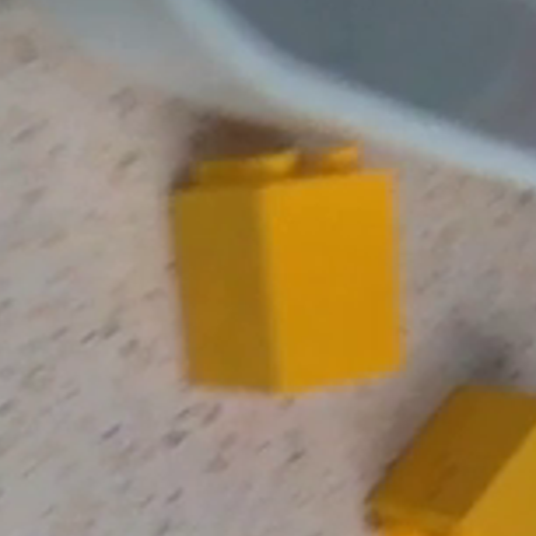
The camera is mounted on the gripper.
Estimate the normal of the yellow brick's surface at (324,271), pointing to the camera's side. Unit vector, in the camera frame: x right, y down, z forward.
(0.58, 0.01, -0.82)
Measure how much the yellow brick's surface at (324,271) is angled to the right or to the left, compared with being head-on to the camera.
Right by 38 deg
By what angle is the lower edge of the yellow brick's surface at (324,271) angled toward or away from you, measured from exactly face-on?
Away by 1 deg
